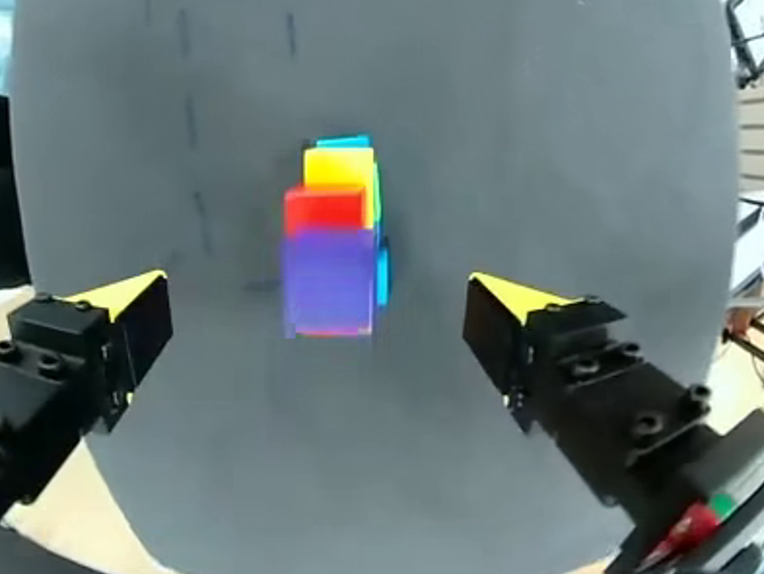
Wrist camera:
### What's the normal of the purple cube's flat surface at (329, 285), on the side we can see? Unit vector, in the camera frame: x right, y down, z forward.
[0.00, 0.37, -0.93]

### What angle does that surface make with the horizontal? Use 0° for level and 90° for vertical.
1 deg

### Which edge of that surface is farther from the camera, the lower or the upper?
Lower

